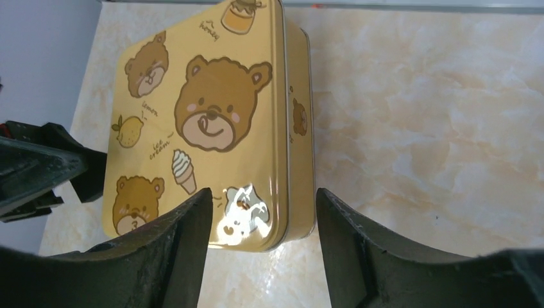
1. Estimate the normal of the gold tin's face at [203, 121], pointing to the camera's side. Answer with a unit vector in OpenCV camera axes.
x=-0.49, y=-0.13, z=-0.86
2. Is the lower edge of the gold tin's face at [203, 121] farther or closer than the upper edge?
Closer
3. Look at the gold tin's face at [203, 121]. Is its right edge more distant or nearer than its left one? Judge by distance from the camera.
Nearer
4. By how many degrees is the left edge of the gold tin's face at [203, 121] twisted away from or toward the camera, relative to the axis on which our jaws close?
30° away
